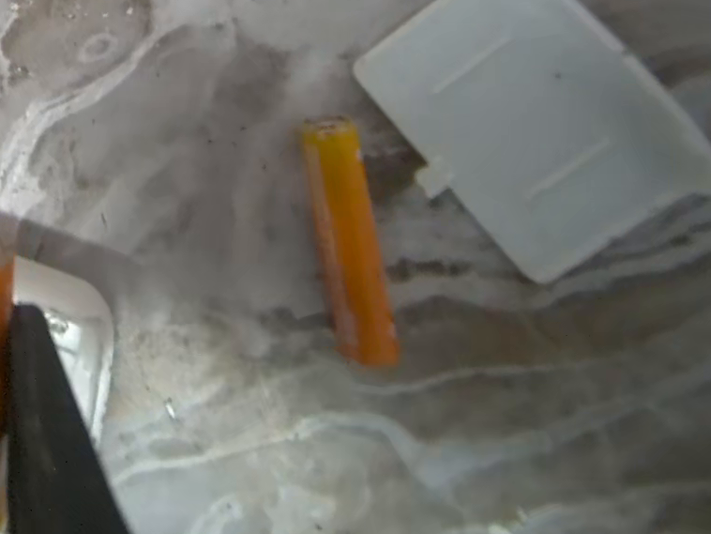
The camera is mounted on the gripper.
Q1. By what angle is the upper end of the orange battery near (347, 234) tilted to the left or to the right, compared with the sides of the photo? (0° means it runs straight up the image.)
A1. left by 10°

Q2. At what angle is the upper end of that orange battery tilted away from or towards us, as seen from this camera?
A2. towards by 18°

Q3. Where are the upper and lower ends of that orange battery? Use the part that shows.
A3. (327, 117) and (370, 366)

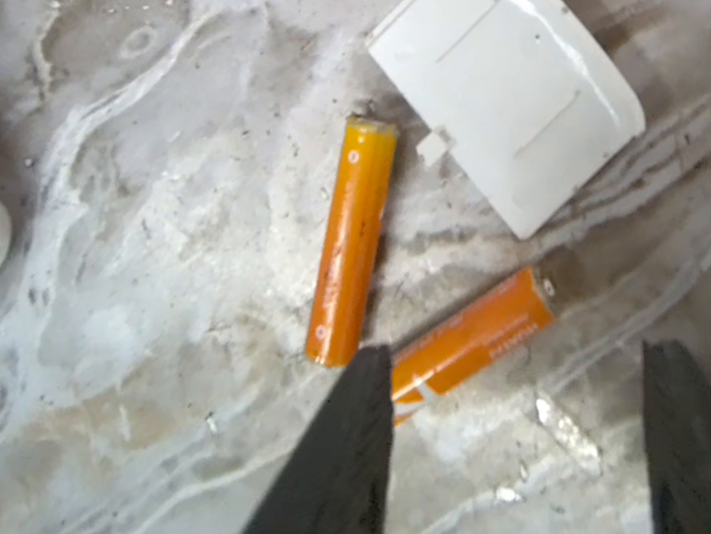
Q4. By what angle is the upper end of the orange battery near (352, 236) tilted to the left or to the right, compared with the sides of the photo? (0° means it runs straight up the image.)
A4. right by 10°

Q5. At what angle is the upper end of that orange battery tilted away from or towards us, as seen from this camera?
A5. towards by 20°

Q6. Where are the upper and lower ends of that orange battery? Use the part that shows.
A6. (373, 119) and (329, 366)

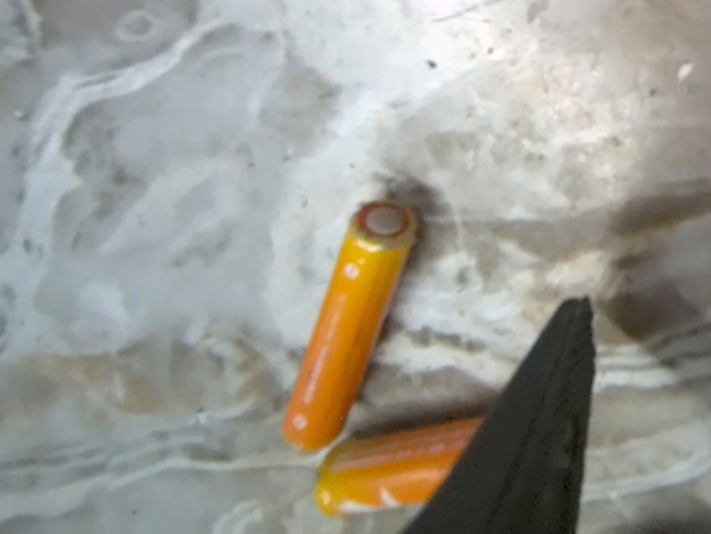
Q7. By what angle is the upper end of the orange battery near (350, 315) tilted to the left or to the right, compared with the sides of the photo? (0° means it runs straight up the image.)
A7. right by 19°

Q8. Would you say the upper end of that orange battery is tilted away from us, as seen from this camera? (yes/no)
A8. no

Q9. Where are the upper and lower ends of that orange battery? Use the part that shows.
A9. (389, 201) and (304, 450)

